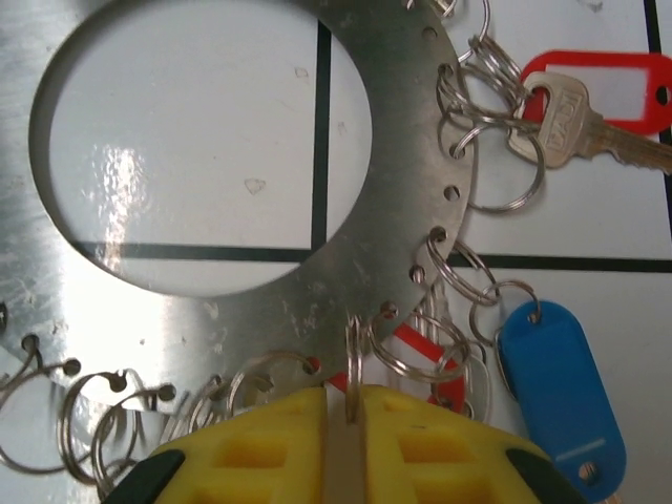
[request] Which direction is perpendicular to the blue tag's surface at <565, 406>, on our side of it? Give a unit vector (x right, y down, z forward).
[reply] x=0.05, y=-0.16, z=-0.98
